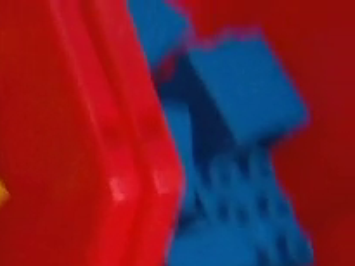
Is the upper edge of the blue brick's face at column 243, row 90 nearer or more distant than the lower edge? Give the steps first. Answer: Normal (right, down, forward): [0.46, -0.54, -0.71]
Result: More distant
